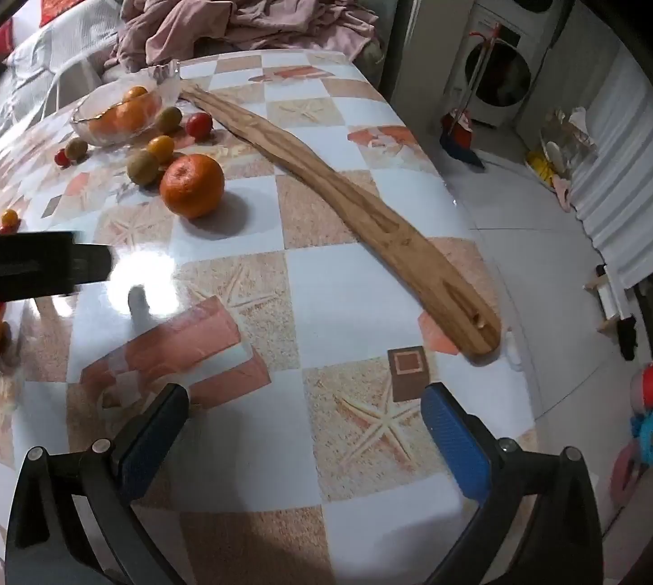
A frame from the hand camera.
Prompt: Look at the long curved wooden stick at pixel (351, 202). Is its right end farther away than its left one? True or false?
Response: False

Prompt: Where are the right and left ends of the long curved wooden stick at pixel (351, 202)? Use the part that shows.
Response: (494, 350) and (182, 88)

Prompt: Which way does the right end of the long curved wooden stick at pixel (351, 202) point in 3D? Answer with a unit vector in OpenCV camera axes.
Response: (0.64, 0.71, -0.28)

